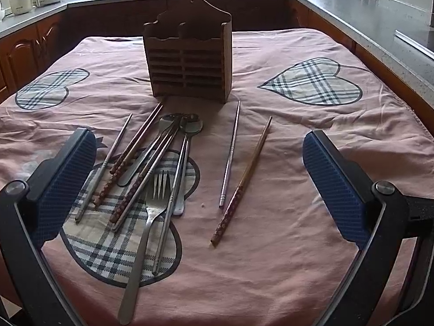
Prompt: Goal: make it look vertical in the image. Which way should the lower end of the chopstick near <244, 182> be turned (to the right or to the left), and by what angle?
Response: Turn it 25° to the right.

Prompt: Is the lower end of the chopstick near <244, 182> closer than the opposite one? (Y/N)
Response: Y

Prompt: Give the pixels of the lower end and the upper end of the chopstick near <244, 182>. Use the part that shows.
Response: <212, 245> and <271, 116>

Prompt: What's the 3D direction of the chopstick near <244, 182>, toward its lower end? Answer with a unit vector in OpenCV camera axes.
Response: [-0.38, 0.66, -0.65]

